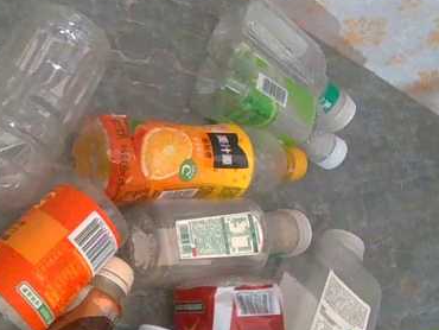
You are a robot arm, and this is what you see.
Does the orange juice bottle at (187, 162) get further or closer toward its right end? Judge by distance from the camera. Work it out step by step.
Ends: right (306, 166); left (72, 158)
Axis, left to right (right, down, forward): x=0.75, y=0.03, z=0.66
Result: Further
